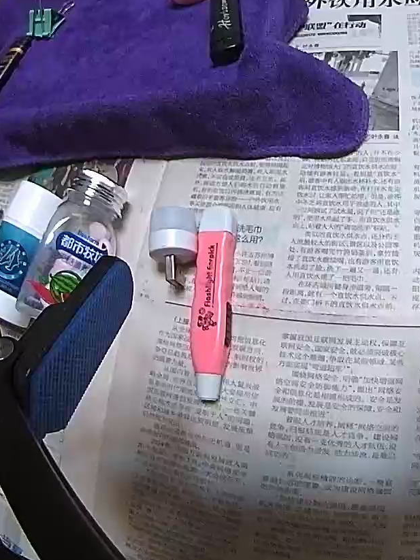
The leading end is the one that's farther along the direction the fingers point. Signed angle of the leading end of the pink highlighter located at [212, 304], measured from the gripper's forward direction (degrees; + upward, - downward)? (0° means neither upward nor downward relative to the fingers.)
42
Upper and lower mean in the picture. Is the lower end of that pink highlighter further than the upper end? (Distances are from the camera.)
no
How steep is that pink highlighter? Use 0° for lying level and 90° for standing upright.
2°
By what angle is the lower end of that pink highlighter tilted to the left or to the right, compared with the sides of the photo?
to the left by 3°
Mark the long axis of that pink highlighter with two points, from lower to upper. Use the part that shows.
[208, 401] and [220, 206]
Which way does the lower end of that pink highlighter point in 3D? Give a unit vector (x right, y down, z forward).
x=-0.09, y=0.97, z=-0.24
